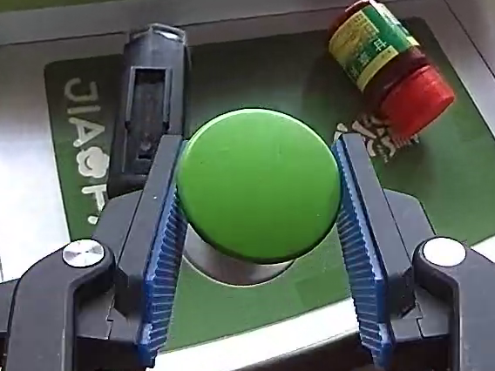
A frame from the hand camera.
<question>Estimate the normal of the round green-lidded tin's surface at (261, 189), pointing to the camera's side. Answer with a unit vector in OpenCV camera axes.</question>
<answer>[0.17, -0.30, -0.94]</answer>
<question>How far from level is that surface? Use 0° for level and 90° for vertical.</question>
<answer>8 deg</answer>
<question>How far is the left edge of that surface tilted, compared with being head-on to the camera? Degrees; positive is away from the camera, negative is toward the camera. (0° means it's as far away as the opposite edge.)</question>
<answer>-11</answer>
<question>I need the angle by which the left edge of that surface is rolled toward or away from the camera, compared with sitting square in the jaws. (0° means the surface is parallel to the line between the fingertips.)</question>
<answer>10 deg toward</answer>
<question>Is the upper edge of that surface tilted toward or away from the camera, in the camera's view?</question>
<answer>away</answer>
